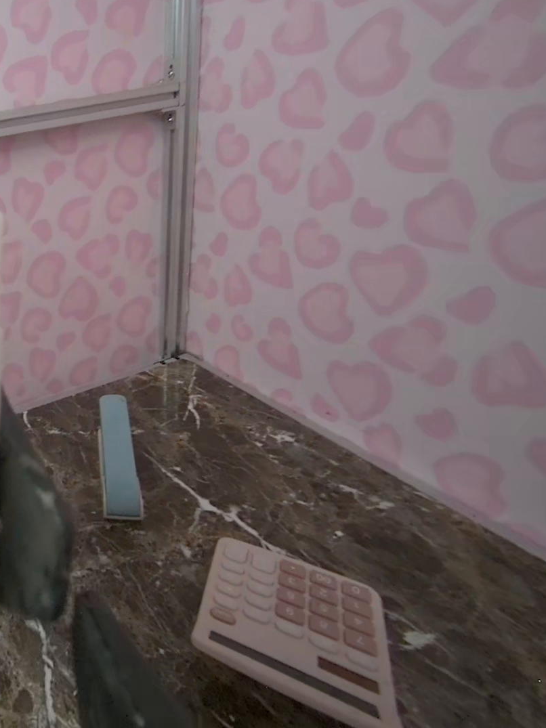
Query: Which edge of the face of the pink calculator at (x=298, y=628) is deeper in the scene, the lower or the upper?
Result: upper
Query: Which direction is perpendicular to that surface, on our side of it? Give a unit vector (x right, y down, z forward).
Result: [0.13, -0.93, -0.33]
